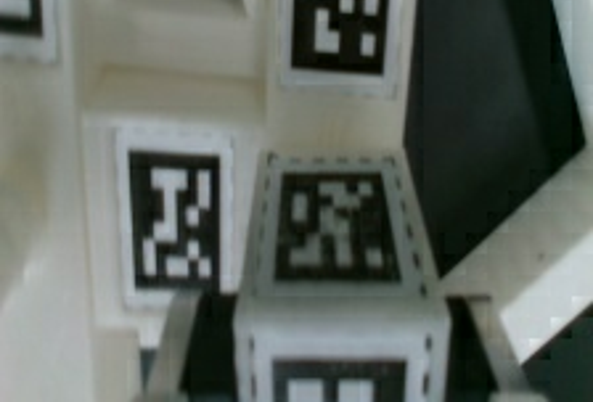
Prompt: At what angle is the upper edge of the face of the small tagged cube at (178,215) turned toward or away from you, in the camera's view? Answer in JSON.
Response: {"direction": "toward", "degrees": 29}

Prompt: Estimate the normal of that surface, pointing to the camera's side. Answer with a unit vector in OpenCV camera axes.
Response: (0.03, 0.46, -0.89)

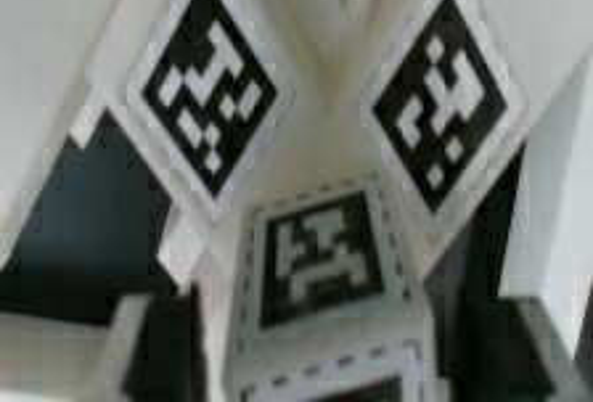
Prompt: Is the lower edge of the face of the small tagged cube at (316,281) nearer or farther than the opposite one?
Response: nearer

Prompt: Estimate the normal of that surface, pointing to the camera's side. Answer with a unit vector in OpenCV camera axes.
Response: (-0.17, -0.88, -0.45)

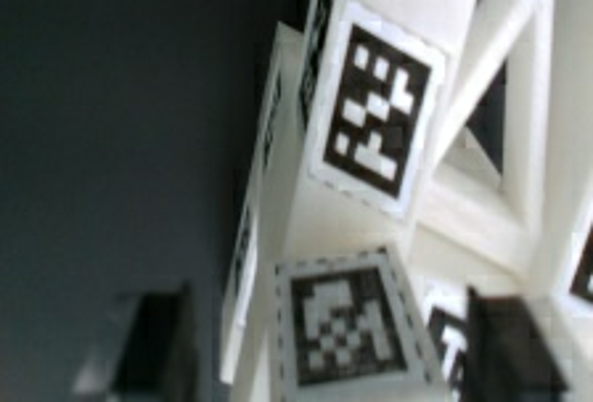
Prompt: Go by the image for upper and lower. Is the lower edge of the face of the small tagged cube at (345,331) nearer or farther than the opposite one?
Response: nearer

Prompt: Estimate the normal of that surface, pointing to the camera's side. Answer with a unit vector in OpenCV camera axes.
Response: (-0.02, -0.89, -0.46)

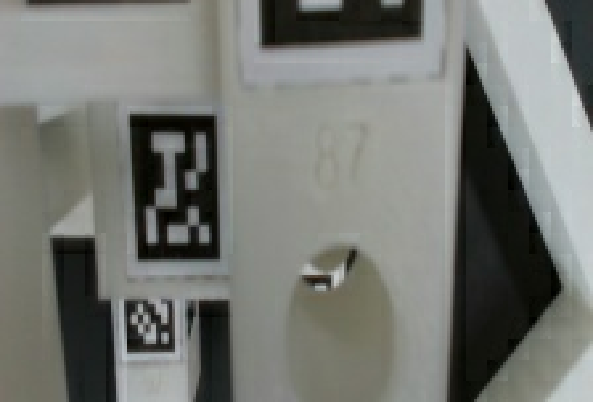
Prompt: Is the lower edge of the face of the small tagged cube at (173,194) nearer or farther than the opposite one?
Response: farther

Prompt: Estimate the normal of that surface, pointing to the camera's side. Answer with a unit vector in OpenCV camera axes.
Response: (-0.01, 0.19, -0.98)

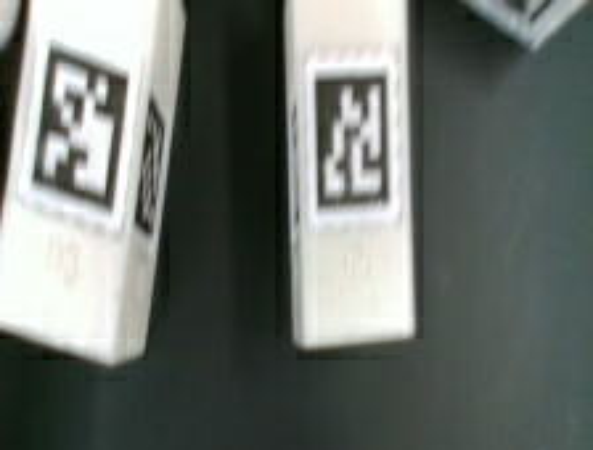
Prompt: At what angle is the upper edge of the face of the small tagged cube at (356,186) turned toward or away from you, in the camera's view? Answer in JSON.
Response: {"direction": "away", "degrees": 11}

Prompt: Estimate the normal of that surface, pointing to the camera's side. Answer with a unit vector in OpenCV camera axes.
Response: (0.06, -0.14, -0.99)

